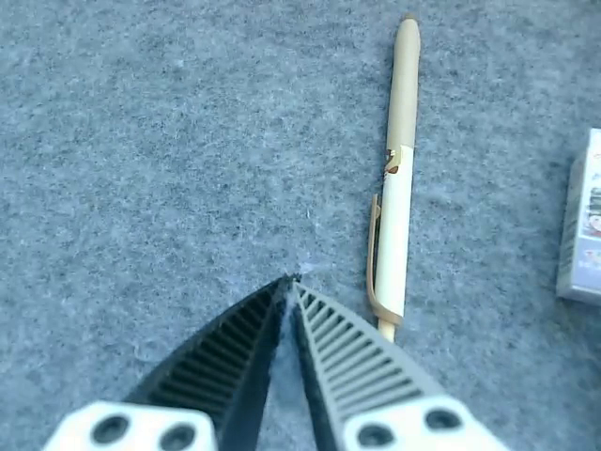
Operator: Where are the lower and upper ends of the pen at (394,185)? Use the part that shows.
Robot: (380,340) and (409,17)
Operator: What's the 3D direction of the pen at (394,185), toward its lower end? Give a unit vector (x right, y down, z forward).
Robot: (-0.15, 0.95, -0.29)
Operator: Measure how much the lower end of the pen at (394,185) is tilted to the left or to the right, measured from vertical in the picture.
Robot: 5° left
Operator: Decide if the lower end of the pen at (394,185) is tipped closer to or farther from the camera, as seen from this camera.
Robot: closer
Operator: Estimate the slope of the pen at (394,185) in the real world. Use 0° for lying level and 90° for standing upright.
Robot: 0°
